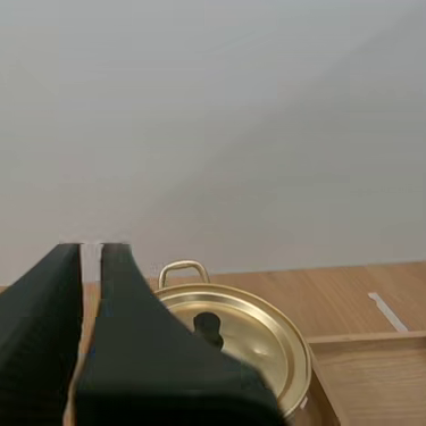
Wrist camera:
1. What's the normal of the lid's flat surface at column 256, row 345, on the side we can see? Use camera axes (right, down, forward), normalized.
(0.09, -0.90, -0.42)
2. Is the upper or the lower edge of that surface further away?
upper
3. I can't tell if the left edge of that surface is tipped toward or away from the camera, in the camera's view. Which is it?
toward
